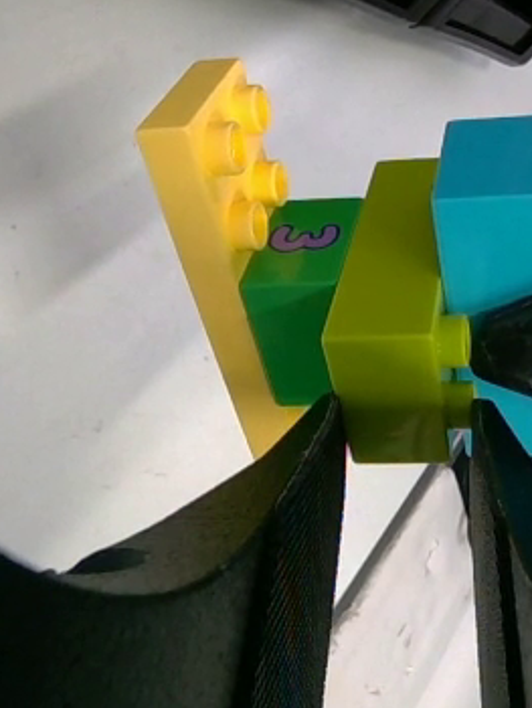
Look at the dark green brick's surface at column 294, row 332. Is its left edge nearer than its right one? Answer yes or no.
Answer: no
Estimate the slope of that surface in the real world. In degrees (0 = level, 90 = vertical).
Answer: 73°
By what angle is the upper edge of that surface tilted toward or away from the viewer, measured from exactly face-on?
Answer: toward by 37°
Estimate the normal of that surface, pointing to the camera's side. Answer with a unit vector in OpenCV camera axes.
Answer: [-0.33, 0.60, -0.73]
